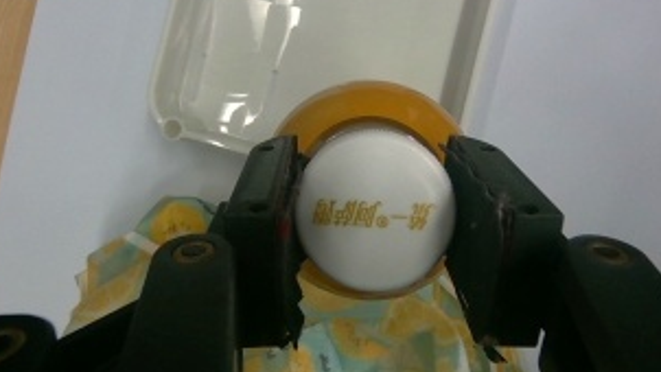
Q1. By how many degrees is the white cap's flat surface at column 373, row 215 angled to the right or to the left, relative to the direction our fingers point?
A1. 2° left

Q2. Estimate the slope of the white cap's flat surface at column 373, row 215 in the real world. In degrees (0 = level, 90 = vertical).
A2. 7°

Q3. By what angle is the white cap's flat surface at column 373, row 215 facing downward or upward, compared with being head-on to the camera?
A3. 12° down

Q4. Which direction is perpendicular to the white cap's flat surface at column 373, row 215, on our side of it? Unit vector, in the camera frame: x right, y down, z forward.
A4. (-0.02, 0.14, -0.99)

